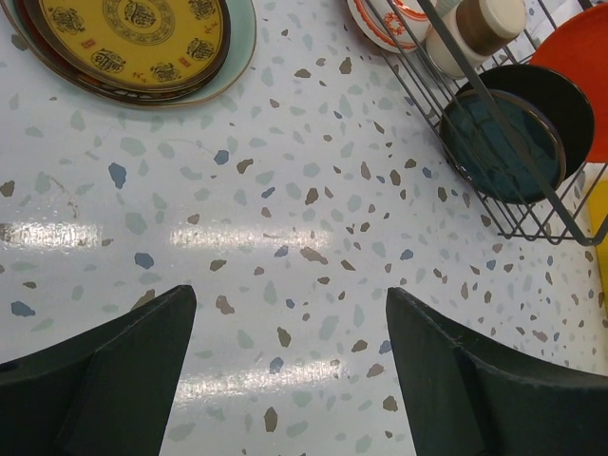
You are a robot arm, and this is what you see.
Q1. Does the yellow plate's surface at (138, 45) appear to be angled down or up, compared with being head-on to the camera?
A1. Up

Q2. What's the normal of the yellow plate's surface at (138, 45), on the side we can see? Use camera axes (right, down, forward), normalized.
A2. x=0.41, y=-0.19, z=-0.89

